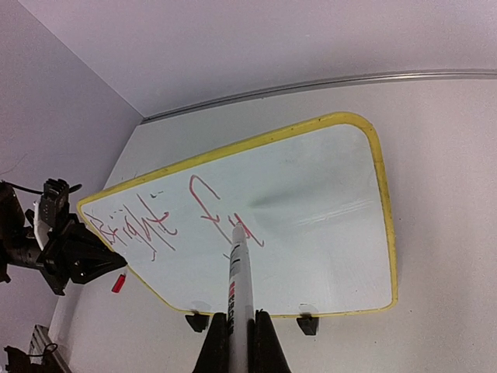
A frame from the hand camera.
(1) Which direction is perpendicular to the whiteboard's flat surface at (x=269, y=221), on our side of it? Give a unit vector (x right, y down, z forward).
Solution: [-0.24, 0.60, -0.76]
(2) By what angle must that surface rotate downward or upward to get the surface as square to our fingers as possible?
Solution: turn it 12 deg upward
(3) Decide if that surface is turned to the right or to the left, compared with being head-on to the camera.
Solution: to the left
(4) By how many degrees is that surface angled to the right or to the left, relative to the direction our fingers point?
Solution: 16 deg to the left
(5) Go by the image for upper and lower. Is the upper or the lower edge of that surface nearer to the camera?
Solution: the upper edge
